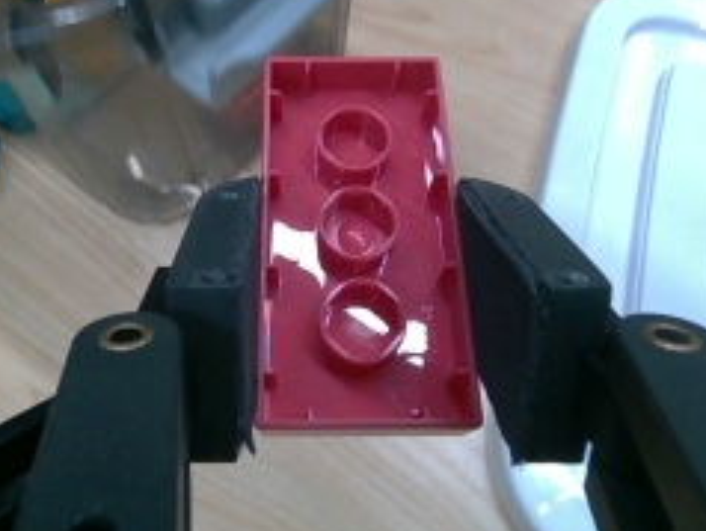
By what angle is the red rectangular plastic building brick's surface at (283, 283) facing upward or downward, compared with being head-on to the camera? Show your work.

Normal (right, down, forward): x=0.08, y=-0.38, z=-0.92
Result: 21 degrees up.

